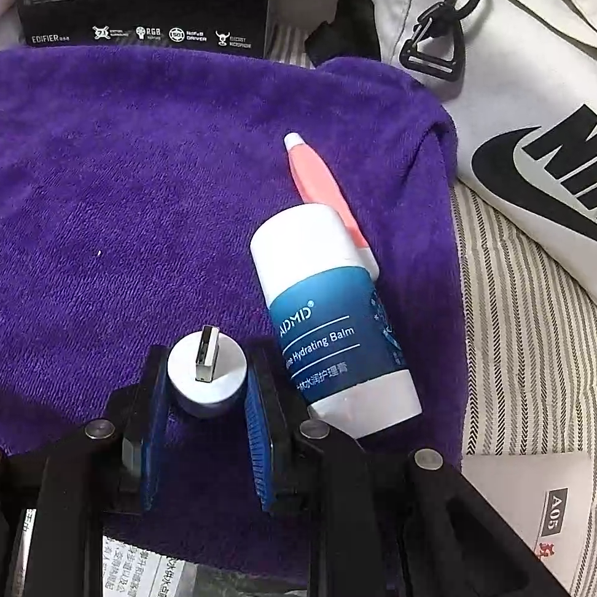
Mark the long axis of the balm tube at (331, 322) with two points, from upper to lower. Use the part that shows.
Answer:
(285, 210) and (370, 435)
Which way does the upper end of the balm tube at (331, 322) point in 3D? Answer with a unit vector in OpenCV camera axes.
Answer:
[-0.32, -0.87, 0.38]
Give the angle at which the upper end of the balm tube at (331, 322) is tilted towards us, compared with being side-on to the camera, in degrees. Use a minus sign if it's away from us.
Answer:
-19
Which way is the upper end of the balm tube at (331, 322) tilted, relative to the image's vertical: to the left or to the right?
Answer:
To the left.
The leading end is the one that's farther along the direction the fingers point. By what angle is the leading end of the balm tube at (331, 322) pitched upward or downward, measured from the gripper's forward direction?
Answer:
Upward by 42°.
